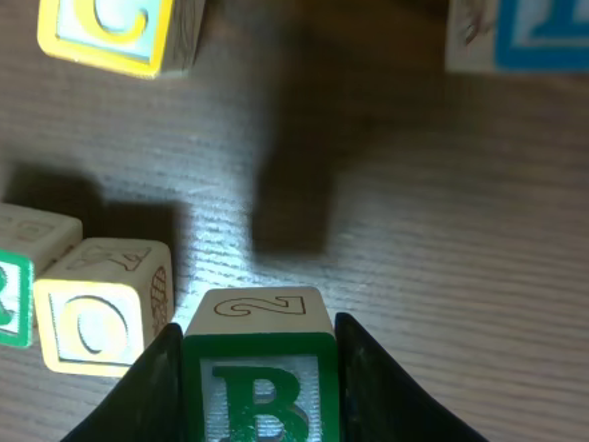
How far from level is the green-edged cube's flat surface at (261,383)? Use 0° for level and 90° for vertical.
14 degrees
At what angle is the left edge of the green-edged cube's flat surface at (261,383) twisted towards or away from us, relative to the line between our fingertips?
0 degrees
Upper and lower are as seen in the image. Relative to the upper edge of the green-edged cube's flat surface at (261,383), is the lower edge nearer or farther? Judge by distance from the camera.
farther
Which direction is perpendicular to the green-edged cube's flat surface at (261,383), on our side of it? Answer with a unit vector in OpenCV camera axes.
[0.10, 0.10, -0.99]
